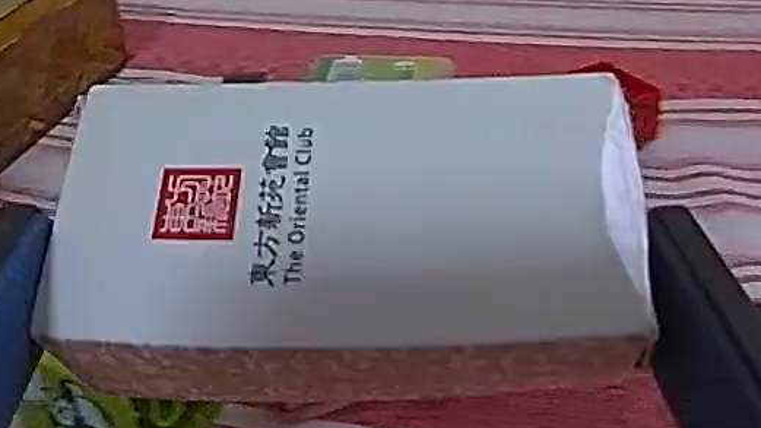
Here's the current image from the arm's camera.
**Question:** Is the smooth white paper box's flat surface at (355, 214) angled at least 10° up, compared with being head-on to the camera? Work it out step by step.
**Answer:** Normal (right, down, forward): (-0.10, -0.46, -0.88)
Result: yes

